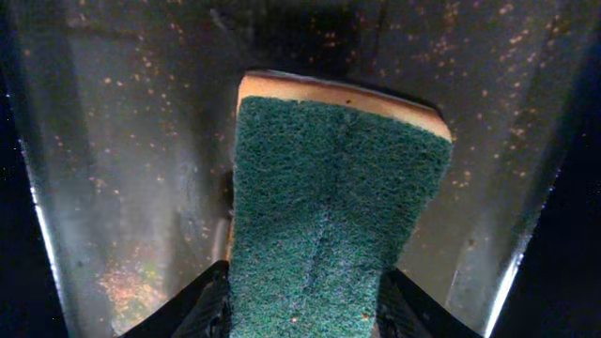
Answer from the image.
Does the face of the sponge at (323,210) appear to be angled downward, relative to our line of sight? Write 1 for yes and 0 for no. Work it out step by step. Normal (right, down, forward): x=-0.01, y=0.37, z=-0.93
Result: 1
